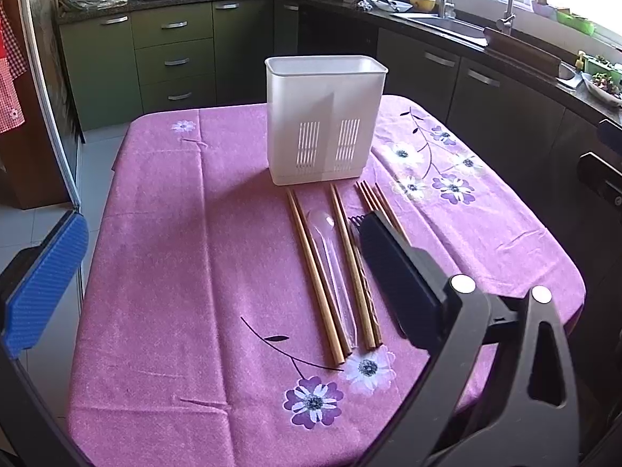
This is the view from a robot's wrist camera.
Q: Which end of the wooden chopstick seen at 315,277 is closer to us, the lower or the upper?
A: lower
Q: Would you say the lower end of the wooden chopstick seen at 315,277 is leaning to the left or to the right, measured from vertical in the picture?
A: right
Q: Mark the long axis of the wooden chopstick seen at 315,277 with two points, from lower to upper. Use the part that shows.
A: 339,364 and 288,189
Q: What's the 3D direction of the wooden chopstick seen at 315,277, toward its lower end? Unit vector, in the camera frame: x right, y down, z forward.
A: [0.26, 0.74, -0.62]
